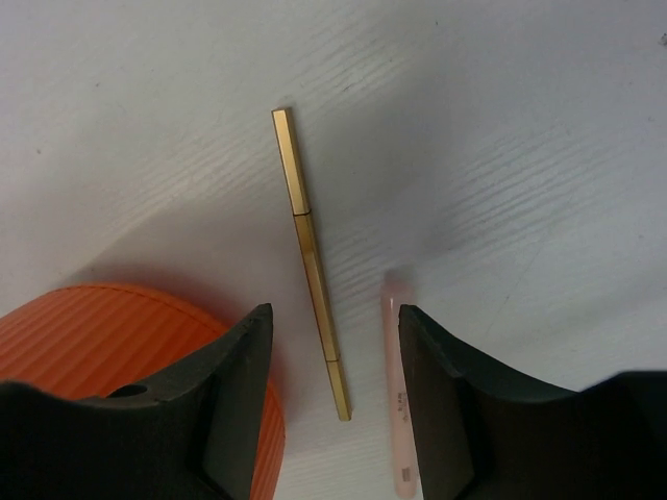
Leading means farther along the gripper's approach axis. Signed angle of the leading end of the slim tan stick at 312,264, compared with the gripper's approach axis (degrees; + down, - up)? -67
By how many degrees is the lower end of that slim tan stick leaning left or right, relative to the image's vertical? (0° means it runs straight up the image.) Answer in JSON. {"direction": "right", "degrees": 12}
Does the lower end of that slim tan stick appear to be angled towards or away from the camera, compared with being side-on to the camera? away
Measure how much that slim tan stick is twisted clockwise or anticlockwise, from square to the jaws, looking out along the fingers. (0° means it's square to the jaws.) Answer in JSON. {"direction": "anticlockwise", "degrees": 10}
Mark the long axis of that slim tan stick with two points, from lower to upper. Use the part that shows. 346,421 and 279,108
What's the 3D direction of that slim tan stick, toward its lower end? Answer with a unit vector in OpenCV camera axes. (0.17, 0.90, 0.41)
